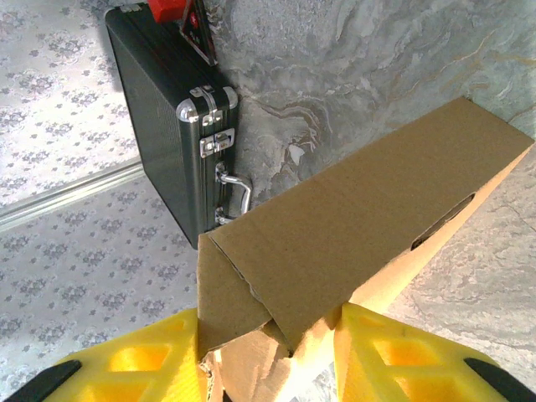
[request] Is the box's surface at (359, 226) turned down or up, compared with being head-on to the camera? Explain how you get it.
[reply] Normal (right, down, forward): (0.07, -0.63, -0.77)
Result: Up
